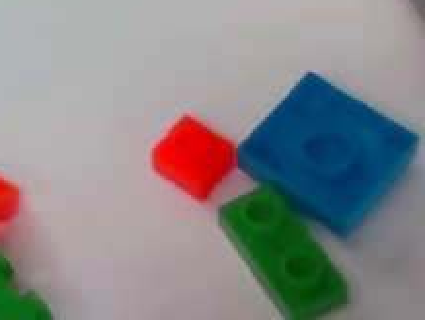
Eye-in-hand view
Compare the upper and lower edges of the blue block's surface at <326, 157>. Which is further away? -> the upper edge
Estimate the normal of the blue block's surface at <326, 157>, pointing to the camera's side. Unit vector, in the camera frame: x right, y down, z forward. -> x=-0.03, y=-0.49, z=-0.87
